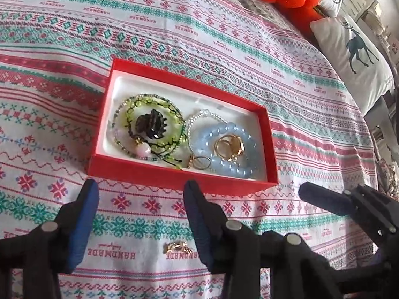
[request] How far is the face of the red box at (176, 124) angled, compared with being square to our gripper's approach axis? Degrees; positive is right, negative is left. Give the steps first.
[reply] Normal (right, down, forward): x=0.50, y=-0.29, z=-0.81
Fingers: x=-0.27, y=-0.34, z=0.90
Result: 18
